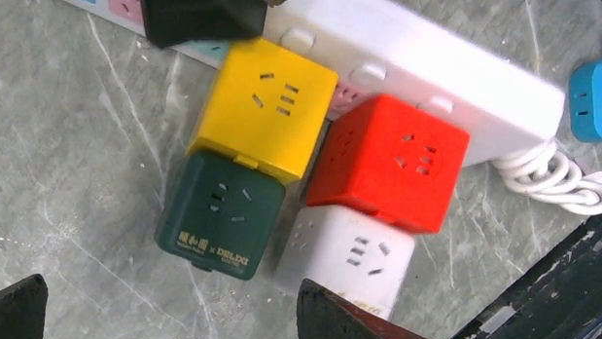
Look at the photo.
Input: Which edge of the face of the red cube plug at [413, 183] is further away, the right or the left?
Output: Right
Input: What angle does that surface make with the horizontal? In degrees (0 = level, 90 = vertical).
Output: 4°
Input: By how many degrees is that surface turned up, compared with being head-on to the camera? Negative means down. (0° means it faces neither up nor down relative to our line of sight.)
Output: 4
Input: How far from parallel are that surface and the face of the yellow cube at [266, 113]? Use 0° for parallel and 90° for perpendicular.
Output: 0°
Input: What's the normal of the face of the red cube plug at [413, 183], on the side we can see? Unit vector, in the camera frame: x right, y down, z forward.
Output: [0.36, -0.10, -0.93]
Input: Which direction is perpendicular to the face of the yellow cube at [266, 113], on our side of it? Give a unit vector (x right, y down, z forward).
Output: [0.36, -0.10, -0.93]
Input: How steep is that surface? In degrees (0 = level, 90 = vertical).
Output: 4°
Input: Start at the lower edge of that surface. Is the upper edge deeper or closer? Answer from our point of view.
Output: Deeper
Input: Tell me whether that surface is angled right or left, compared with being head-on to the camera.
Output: Right
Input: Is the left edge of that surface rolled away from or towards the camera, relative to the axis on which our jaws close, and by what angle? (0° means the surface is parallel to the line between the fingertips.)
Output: 6° towards
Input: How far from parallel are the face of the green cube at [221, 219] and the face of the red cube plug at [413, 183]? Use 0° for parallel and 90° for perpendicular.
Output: 3°
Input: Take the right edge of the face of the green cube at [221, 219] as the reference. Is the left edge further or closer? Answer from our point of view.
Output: Closer
